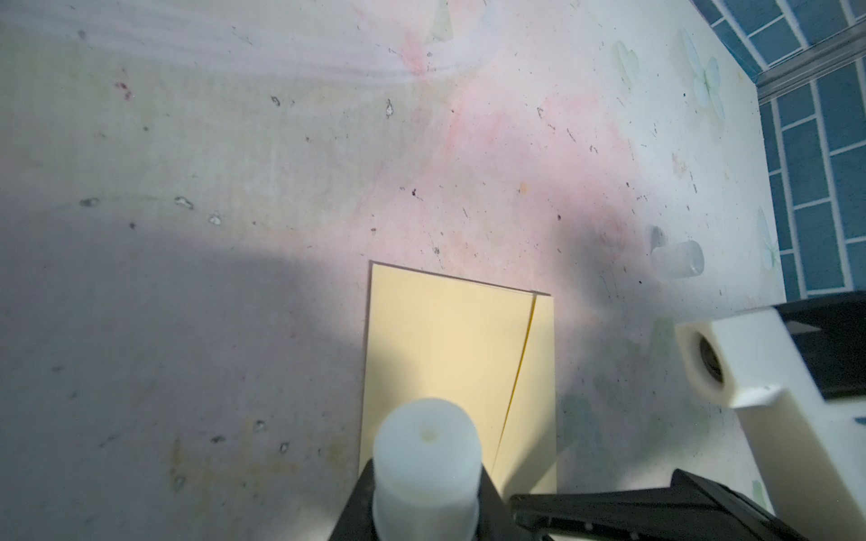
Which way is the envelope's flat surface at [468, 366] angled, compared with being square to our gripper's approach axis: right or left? right
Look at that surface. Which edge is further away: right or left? the right edge
